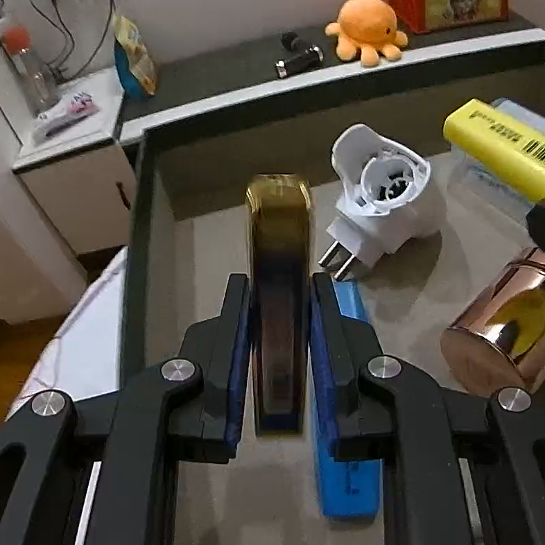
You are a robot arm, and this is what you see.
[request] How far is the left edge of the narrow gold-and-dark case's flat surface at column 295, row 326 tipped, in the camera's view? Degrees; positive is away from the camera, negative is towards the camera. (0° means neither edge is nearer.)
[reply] -5
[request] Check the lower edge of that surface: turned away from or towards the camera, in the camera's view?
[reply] Away
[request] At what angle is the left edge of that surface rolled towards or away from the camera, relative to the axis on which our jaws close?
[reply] 1 degree towards
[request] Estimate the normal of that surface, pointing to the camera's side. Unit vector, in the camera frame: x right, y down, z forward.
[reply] x=0.03, y=0.40, z=-0.92
